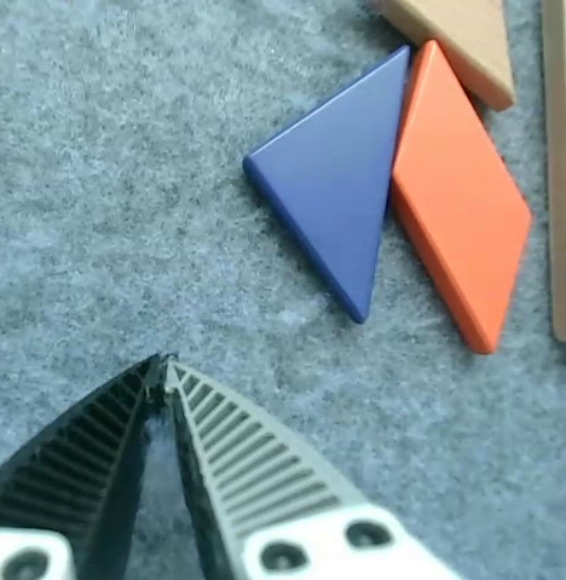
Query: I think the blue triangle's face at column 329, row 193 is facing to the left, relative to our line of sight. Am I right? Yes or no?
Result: no
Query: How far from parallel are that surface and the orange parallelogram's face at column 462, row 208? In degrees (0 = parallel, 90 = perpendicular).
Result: 2°
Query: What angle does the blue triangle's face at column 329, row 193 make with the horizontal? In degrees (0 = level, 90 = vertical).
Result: 3°
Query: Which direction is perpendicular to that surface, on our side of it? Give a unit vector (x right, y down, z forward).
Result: x=0.23, y=0.02, z=-0.97
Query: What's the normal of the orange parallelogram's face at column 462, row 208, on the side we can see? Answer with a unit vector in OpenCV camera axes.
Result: x=0.23, y=-0.03, z=-0.97
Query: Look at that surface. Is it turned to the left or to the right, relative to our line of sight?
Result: to the right
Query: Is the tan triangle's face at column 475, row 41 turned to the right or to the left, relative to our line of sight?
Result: to the right
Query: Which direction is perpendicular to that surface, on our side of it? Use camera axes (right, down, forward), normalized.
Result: x=0.25, y=-0.02, z=-0.97
